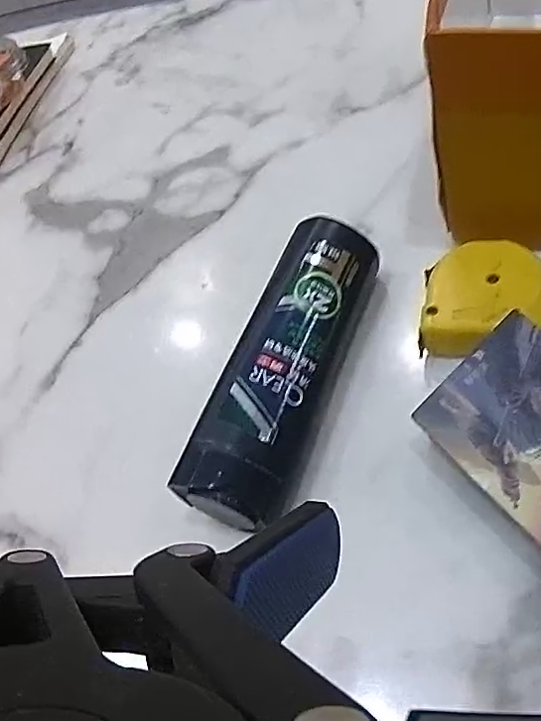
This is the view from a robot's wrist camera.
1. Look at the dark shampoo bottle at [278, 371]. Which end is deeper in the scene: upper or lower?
Upper
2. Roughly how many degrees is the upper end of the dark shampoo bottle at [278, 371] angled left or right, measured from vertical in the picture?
Right by 24°
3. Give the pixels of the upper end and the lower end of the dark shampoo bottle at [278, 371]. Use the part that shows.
[346, 225] and [217, 520]
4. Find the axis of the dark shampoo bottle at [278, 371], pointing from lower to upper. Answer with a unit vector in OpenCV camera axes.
(0.38, -0.82, 0.42)
